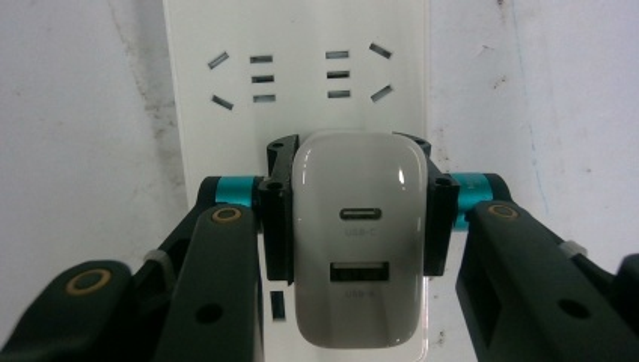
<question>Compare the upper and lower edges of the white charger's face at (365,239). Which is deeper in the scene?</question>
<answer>Lower</answer>
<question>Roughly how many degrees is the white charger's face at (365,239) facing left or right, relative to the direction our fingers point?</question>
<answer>Left by 1 deg</answer>
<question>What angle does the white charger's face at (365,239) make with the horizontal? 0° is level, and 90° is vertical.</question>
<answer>1 deg</answer>
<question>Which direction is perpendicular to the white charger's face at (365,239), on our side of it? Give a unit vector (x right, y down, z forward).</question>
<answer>x=-0.02, y=0.15, z=-0.99</answer>
